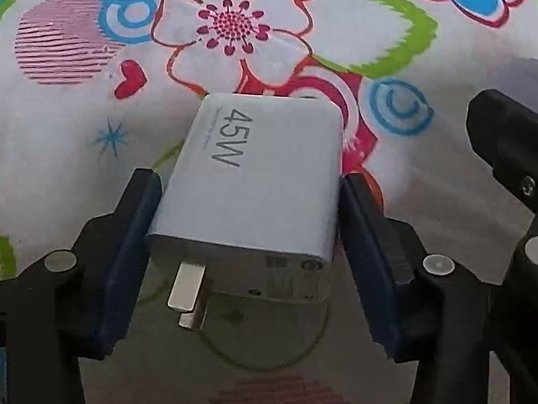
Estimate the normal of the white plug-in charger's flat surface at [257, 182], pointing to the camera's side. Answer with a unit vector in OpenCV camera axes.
(-0.01, -0.55, -0.84)

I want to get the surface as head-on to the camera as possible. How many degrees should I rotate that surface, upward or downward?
Turn it 36° downward.

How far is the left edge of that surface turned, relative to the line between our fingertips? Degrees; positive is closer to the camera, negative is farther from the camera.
-4

